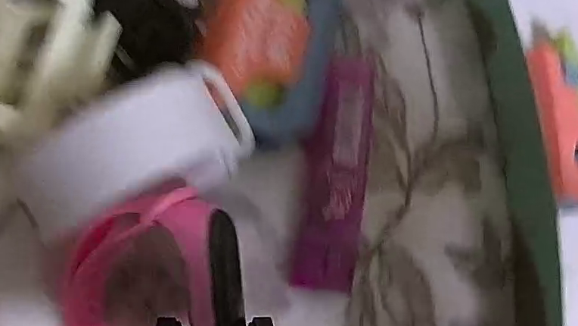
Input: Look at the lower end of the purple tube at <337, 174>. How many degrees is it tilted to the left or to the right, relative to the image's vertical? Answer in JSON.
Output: {"direction": "left", "degrees": 9}
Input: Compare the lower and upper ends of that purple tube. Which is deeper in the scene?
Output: upper
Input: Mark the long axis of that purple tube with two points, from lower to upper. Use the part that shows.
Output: <316, 290> and <353, 57>
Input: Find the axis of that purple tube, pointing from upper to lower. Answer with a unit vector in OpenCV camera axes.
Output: x=-0.18, y=0.94, z=-0.29
